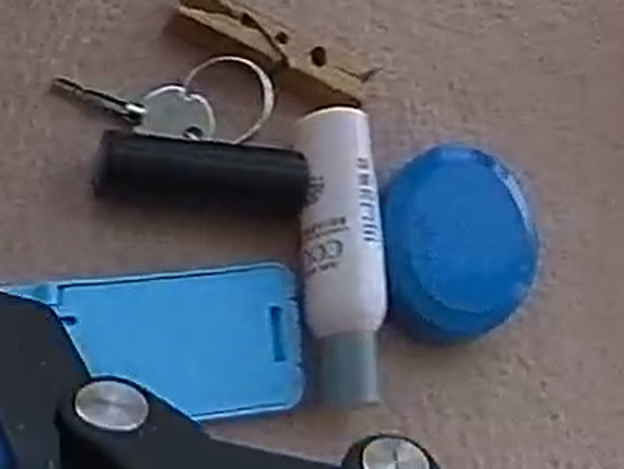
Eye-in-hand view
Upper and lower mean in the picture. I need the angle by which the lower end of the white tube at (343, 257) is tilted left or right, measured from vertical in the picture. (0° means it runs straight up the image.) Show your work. Ends: lower (347, 408); upper (329, 107)
Result: 4° right.
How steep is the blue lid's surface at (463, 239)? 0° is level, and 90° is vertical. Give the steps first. Normal (right, down, forward): x=0.38, y=-0.29, z=-0.88
Up: x=0.37, y=-0.30, z=-0.88
Result: 1°.
